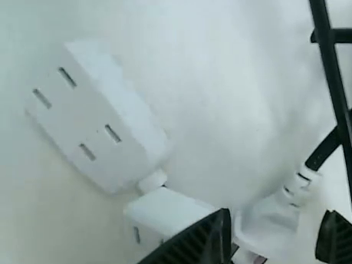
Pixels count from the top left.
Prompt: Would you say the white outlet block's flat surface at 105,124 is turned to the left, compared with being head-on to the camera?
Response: Yep.

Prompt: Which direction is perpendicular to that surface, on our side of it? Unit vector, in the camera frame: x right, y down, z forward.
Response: x=-0.28, y=0.24, z=-0.93

